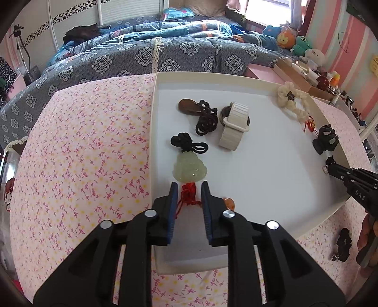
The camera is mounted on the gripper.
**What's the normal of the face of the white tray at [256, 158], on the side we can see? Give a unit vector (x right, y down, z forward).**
[0.09, -0.49, -0.87]

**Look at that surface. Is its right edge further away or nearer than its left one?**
further away

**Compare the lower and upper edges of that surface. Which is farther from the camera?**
the upper edge

